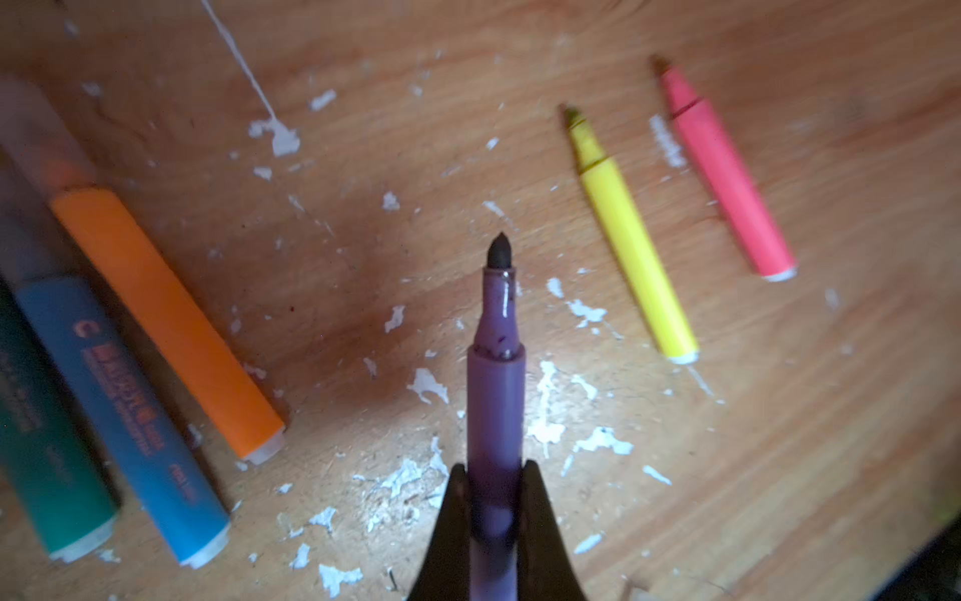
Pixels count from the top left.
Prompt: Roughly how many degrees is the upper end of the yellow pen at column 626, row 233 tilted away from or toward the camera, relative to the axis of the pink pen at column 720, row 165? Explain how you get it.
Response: Ends: upper column 566, row 106; lower column 688, row 364
Axis, lower to upper (right, down, forward): [-0.50, -0.86, -0.14]
Other ends: upper column 657, row 52; lower column 784, row 280
Other axis, lower to upper: [-0.61, -0.78, -0.16]
Result: 4° away.

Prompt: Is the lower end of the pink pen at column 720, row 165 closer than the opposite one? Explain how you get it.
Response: Ends: lower column 784, row 280; upper column 657, row 52
Axis, upper to lower (right, down, forward): [0.61, 0.78, 0.16]
Result: No.

